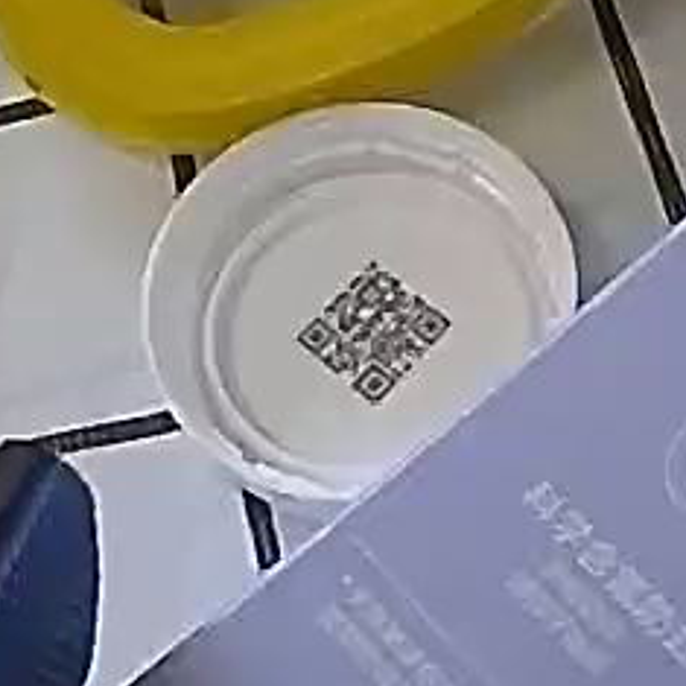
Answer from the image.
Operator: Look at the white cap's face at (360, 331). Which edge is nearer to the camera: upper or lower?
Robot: Lower
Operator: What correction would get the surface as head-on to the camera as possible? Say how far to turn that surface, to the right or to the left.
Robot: Turn it right by 7°
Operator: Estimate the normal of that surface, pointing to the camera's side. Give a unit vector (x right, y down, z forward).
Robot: [-0.13, -0.39, -0.91]
